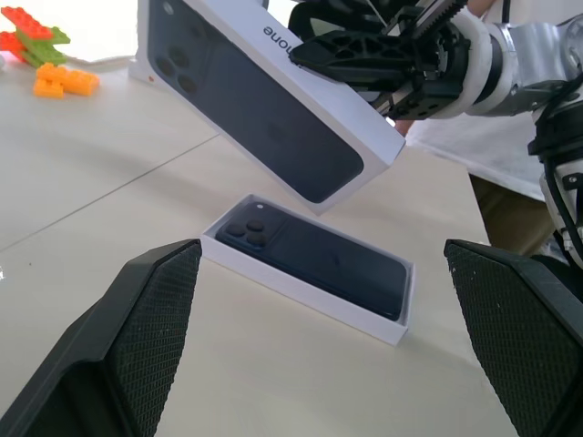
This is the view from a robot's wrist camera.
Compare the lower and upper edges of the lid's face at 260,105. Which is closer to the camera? upper
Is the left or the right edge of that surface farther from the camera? left
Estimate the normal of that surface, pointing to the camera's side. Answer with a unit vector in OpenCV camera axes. x=-0.49, y=0.67, z=-0.55
